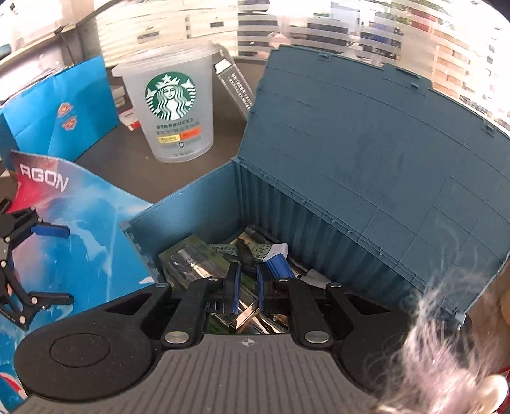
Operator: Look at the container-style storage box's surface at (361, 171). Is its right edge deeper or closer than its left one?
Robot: closer
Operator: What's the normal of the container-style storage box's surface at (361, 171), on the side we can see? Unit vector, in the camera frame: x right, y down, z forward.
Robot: [-0.66, 0.12, -0.74]
